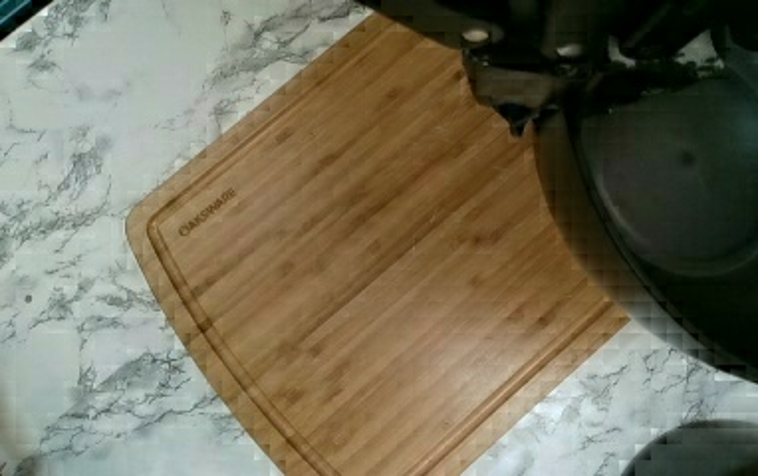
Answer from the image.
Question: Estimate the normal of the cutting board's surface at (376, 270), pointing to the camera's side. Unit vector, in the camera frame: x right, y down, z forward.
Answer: (-0.16, -0.16, -0.97)

